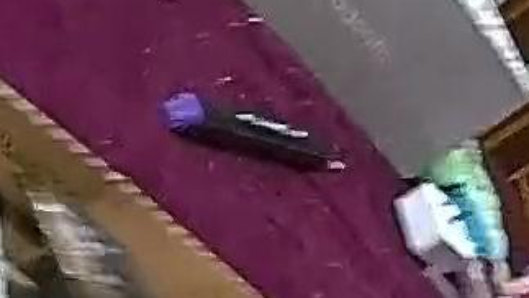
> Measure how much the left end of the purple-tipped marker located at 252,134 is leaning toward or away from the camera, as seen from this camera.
Toward the camera by 62°.
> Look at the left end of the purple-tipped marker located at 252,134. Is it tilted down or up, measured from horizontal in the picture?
Up.
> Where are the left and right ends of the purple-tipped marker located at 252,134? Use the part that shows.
159,107 and 344,162
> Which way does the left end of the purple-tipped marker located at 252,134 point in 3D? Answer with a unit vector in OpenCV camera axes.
(-0.45, -0.13, -0.88)
